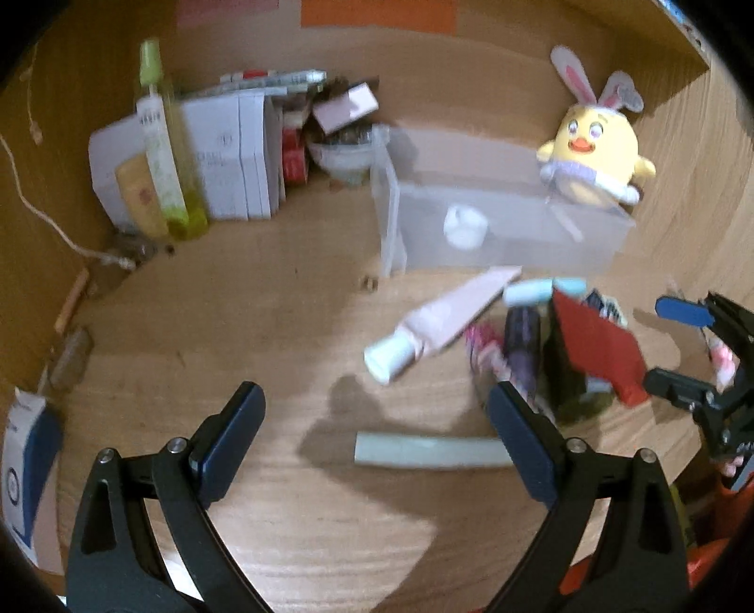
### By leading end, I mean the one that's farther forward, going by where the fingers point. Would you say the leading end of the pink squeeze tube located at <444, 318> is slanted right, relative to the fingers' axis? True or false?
True

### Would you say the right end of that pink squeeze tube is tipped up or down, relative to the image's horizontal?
Up

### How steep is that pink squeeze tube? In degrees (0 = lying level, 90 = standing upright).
1 deg

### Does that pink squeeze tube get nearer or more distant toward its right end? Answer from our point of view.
More distant

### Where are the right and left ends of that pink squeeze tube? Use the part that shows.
<516, 262> and <369, 370>

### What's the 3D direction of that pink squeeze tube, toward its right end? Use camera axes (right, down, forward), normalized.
x=0.78, y=-0.46, z=0.43

